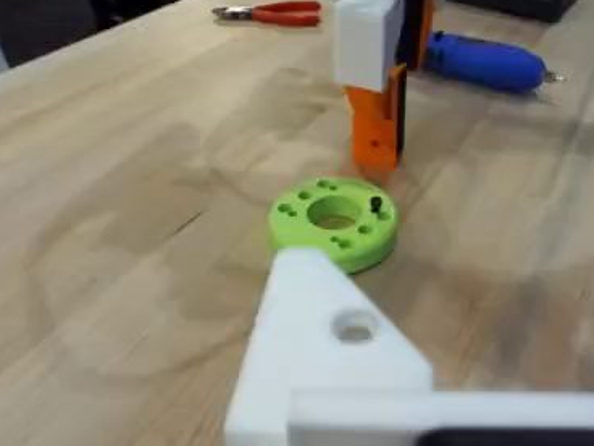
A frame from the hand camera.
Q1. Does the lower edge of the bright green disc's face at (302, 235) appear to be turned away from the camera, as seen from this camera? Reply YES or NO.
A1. NO

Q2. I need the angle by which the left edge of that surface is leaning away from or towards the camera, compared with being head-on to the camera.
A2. 6° away from the camera

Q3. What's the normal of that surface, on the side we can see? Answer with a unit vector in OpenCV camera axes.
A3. (-0.07, -0.76, -0.64)

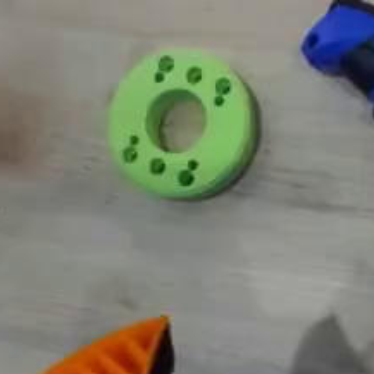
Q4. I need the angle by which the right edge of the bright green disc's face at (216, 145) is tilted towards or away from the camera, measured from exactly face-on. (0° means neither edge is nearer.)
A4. 19° towards the camera

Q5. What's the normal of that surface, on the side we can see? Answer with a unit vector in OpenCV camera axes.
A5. (-0.36, -0.20, -0.91)

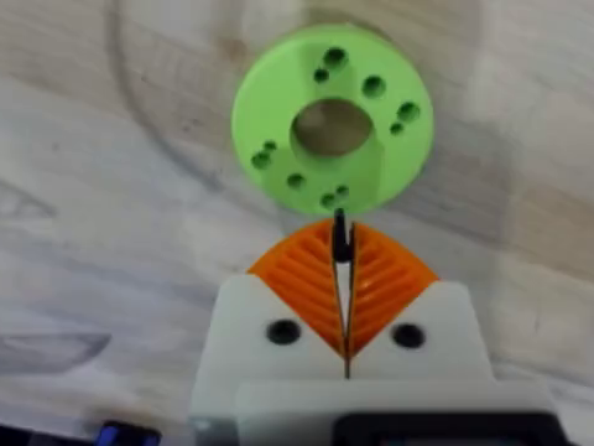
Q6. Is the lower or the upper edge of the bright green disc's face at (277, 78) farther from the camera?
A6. the lower edge

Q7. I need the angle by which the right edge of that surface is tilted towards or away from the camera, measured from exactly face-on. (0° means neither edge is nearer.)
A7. 6° towards the camera

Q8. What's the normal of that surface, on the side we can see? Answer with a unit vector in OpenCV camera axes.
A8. (-0.06, 0.60, -0.79)

